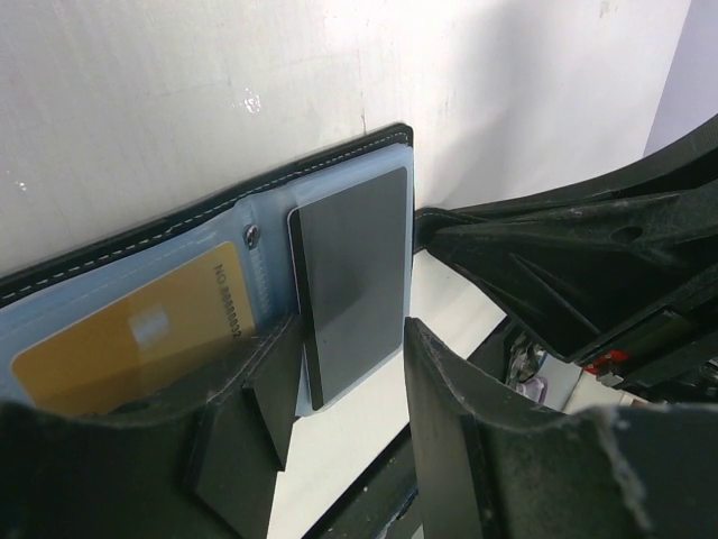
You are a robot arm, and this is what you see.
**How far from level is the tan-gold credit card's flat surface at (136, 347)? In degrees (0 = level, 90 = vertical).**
1°

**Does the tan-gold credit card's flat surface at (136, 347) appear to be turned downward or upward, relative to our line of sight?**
Down

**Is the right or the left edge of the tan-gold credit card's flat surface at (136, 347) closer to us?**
Left

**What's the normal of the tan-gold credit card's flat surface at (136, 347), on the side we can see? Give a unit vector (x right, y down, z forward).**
(0.73, 0.33, -0.60)

